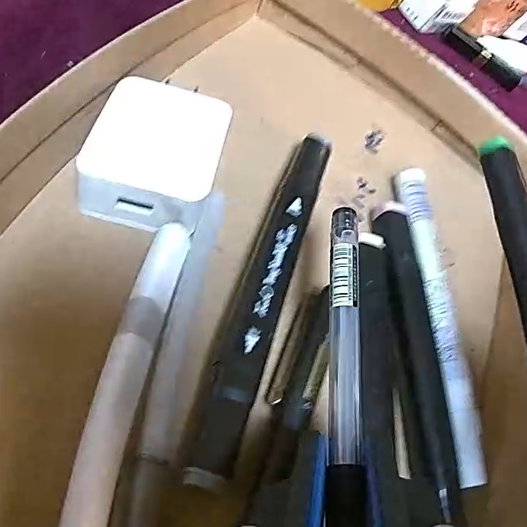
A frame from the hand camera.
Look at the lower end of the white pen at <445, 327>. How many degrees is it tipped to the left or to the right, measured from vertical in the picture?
13° to the right
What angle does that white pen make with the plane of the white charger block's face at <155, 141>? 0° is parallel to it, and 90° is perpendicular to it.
2°
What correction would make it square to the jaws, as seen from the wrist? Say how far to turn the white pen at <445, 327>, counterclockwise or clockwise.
Turn it 10° clockwise
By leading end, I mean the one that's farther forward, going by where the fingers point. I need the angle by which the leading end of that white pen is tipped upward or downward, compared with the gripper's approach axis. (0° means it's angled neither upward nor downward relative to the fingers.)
55° upward
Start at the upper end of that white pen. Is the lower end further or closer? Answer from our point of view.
Closer
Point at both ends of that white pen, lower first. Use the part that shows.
<477, 486> and <406, 169>
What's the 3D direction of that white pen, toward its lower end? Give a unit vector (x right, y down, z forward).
[0.07, 0.88, -0.46]
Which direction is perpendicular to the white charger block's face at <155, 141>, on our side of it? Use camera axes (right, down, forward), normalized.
[0.34, -0.43, -0.83]
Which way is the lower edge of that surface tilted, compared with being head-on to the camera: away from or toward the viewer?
Toward the viewer
